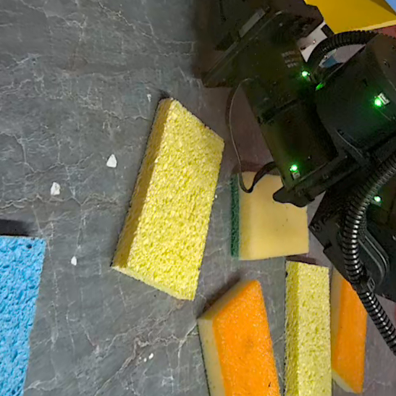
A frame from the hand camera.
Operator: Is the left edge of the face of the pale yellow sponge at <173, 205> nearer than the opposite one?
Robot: yes
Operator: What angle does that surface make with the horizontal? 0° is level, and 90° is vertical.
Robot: 1 degree
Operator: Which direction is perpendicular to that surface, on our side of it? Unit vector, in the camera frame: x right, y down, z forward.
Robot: (0.78, -0.02, -0.63)
